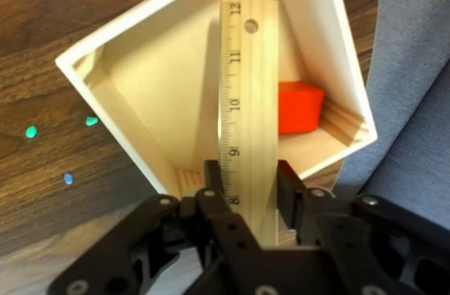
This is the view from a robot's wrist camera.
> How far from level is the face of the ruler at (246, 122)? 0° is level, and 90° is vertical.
25 degrees.
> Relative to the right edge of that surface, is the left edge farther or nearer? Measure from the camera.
Nearer.
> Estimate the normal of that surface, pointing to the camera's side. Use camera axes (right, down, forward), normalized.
[0.14, 0.04, -0.99]
